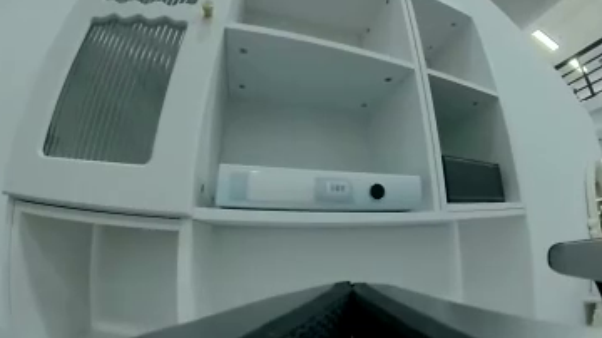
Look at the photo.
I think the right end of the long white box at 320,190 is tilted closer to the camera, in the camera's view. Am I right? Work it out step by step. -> Ends: right 422,193; left 217,185
Axis, left to right (right, down, forward): (0.98, 0.06, 0.16)
Result: No
